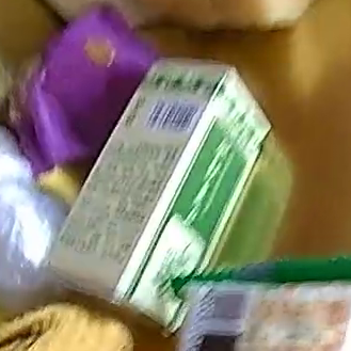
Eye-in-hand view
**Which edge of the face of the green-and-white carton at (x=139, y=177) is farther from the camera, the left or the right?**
Left.

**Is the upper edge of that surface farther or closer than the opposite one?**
Farther.

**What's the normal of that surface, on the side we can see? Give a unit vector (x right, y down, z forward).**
[-0.47, -0.50, -0.73]

